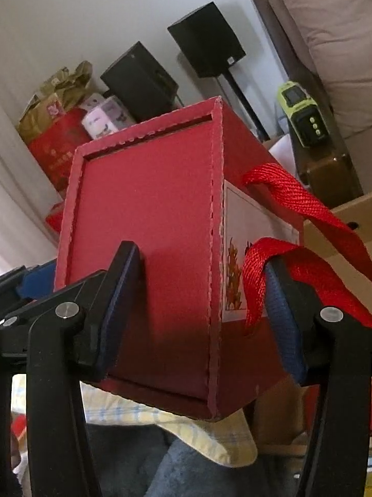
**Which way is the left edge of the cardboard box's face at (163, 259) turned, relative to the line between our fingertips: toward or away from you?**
Away

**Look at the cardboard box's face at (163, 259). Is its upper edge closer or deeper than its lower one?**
Deeper

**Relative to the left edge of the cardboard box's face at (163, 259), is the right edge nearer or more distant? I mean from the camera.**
Nearer

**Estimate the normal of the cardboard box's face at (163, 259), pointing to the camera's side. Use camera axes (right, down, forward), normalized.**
x=-0.58, y=-0.18, z=-0.79

